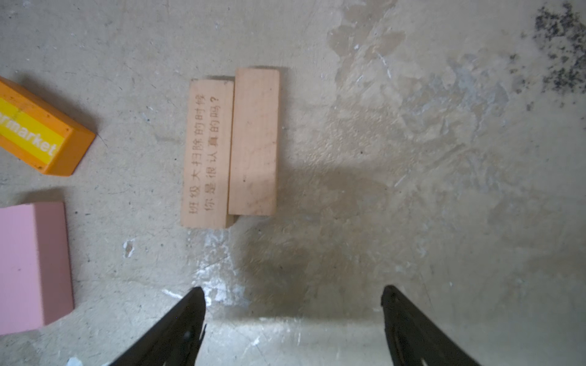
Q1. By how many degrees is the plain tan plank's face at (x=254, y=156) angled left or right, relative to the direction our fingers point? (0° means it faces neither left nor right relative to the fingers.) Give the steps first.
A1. Normal (right, down, forward): (0.03, -0.06, -1.00)
Fingers: (-0.01, -0.46, 0.89)
Result: 1° right

